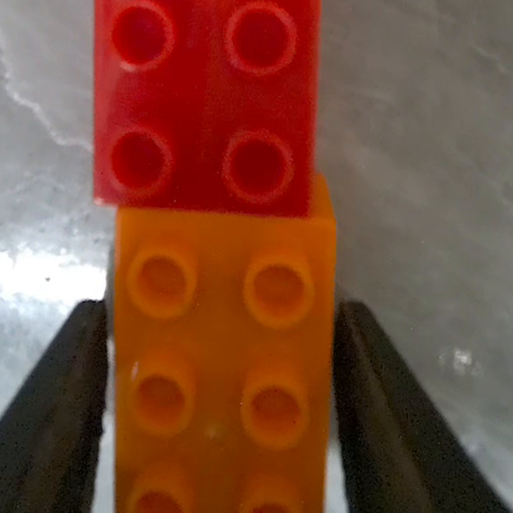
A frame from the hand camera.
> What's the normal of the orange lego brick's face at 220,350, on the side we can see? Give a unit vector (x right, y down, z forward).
[0.06, 0.44, -0.90]
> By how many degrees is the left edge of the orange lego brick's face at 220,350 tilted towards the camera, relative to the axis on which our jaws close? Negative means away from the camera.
0
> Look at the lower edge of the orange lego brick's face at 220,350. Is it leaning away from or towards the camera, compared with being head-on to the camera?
away
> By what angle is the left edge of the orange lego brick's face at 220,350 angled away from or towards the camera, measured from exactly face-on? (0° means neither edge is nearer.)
0 degrees
